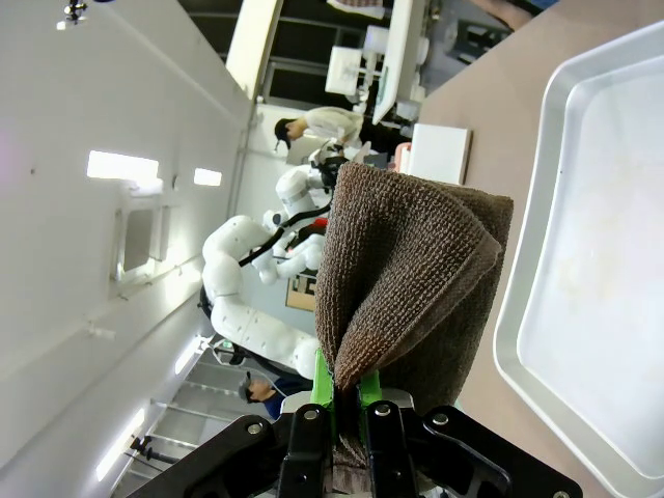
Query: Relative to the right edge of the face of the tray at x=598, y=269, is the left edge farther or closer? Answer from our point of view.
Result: farther
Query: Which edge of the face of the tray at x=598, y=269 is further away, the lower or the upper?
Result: upper
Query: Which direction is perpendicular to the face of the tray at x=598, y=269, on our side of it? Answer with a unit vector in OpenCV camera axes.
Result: (-0.98, -0.17, -0.08)
